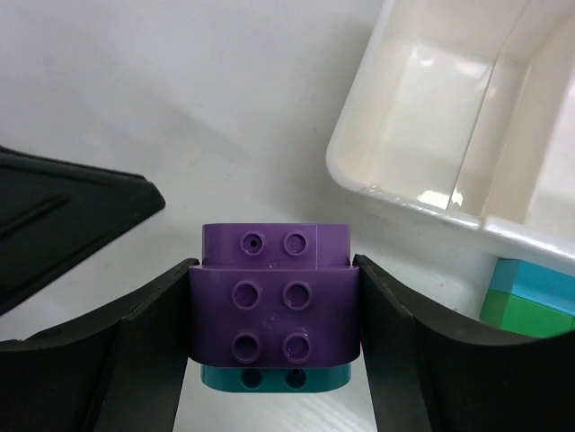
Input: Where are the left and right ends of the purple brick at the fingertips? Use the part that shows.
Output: (202, 248) and (350, 243)
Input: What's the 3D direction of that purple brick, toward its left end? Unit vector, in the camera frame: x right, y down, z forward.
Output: (-1.00, 0.04, -0.03)
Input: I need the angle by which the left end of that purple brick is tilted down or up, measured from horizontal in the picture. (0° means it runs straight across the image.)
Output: Down by 2 degrees.
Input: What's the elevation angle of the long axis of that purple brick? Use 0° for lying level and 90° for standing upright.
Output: 12 degrees.
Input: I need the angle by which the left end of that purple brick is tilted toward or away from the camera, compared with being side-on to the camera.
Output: 0 degrees.
